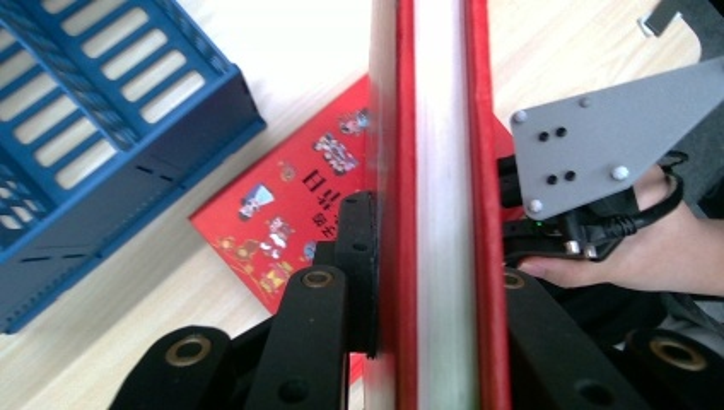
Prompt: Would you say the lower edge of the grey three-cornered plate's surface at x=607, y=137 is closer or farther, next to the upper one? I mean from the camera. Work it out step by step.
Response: Normal (right, down, forward): [-0.58, -0.19, -0.79]
Result: Closer.

